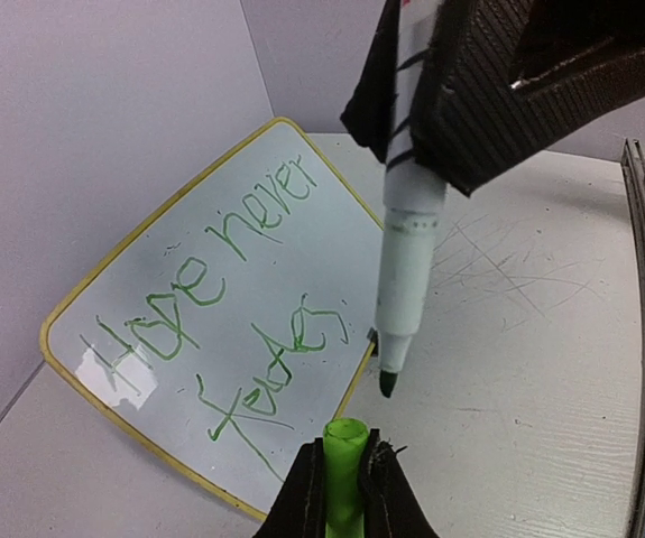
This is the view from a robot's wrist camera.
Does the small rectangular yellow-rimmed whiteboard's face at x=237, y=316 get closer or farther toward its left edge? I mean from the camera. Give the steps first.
Normal (right, down, forward): x=0.61, y=-0.28, z=-0.75
Result: Closer.

